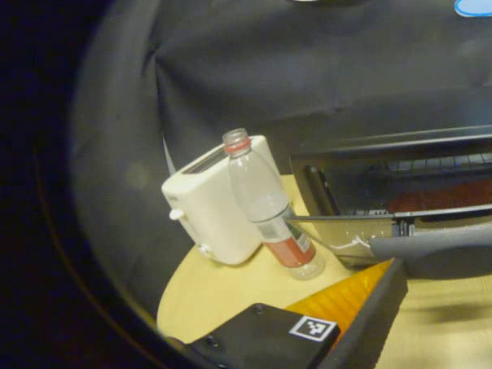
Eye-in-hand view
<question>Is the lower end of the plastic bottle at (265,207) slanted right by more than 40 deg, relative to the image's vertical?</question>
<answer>No</answer>
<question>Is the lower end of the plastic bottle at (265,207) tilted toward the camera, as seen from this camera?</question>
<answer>No</answer>
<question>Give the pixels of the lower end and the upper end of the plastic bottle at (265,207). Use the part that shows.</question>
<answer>(312,278) and (234,129)</answer>
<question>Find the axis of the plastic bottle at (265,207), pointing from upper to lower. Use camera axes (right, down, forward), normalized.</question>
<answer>(0.39, 0.90, 0.16)</answer>
